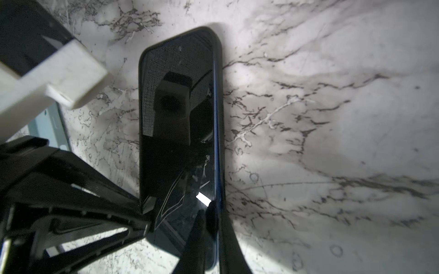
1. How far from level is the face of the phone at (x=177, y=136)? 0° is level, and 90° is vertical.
1°
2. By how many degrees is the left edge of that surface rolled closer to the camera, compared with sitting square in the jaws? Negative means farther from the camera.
-24
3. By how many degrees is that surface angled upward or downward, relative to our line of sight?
4° downward
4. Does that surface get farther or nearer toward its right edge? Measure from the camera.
nearer
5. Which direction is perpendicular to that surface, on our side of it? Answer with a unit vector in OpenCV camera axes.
x=-0.37, y=0.06, z=-0.93
